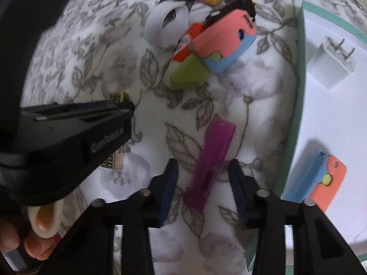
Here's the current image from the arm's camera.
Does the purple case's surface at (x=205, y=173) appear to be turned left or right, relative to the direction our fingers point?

left

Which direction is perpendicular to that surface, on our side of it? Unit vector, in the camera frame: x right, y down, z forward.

[-0.23, -0.08, -0.97]

